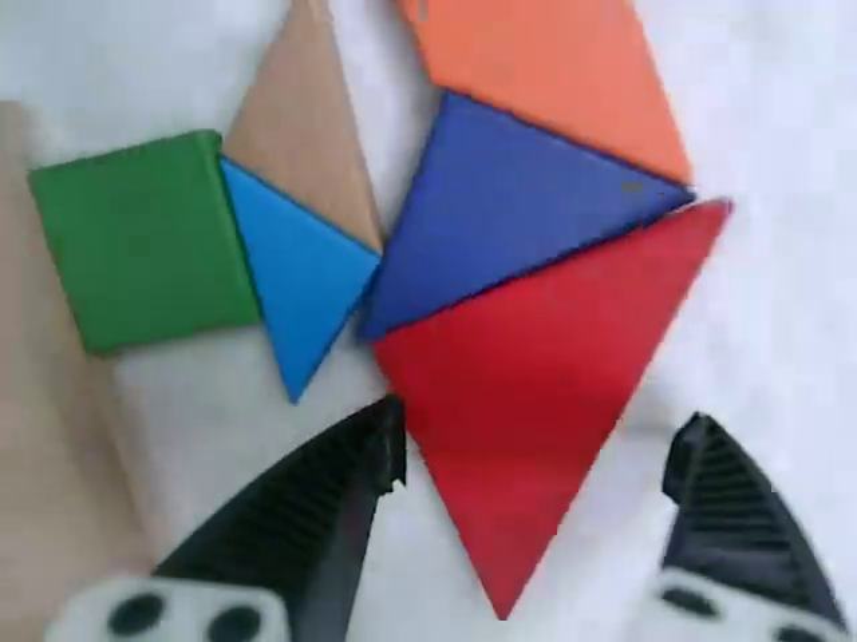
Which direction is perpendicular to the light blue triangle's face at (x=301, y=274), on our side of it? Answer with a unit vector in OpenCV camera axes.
(-0.13, 0.34, -0.93)

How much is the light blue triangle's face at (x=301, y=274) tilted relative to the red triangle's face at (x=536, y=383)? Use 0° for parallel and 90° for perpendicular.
1 deg

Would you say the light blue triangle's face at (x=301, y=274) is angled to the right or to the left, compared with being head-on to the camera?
left

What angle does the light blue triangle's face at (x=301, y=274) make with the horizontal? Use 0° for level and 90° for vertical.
4 deg

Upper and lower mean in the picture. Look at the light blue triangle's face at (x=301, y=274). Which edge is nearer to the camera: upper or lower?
the upper edge

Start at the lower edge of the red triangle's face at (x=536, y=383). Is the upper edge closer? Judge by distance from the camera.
yes

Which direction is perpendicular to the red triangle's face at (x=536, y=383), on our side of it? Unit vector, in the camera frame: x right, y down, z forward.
(-0.14, 0.35, -0.93)

